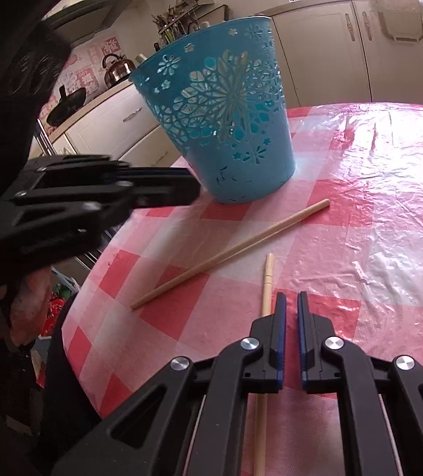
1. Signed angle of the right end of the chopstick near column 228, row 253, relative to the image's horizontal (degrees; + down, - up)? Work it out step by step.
Ends: right column 329, row 201; left column 131, row 307
Result: -28
